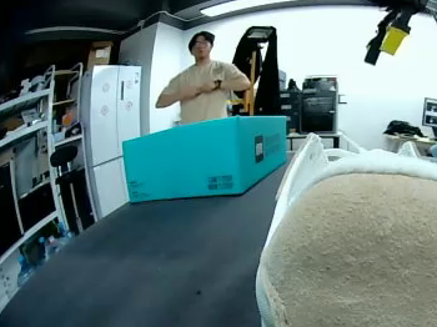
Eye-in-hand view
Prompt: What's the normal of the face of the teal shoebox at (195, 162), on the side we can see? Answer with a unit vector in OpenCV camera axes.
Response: (-0.45, 0.18, -0.87)

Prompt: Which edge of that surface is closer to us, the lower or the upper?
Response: Upper

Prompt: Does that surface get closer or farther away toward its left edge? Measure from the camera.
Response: Farther away

